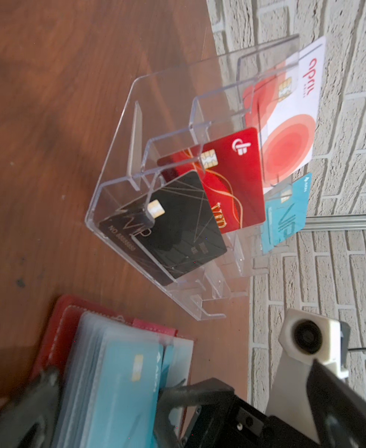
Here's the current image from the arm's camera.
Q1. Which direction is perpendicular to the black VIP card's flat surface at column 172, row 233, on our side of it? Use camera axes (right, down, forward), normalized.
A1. (0.35, 0.72, -0.60)

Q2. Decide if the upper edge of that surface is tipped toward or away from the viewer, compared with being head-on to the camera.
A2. toward

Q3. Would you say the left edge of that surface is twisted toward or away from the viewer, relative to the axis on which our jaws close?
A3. toward

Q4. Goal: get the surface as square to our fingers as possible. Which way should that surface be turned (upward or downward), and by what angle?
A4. turn it 26 deg up

